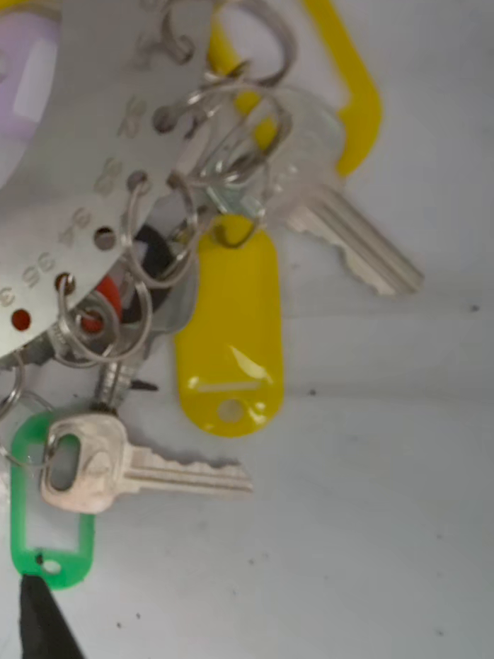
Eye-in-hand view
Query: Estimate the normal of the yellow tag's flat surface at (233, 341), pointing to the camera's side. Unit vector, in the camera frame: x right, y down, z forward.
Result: (0.33, 0.21, -0.92)
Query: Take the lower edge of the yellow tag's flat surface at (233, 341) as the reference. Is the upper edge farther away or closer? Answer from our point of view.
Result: closer
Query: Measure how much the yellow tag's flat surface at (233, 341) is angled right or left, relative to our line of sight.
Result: right by 19°
